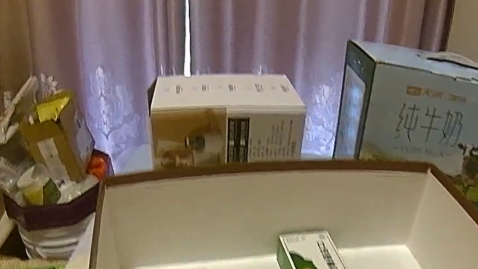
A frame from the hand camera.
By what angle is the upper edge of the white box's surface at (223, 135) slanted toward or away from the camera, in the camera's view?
24° toward
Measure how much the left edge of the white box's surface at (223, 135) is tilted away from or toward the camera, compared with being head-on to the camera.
5° toward
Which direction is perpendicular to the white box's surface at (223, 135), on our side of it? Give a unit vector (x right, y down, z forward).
(0.10, 0.40, -0.91)
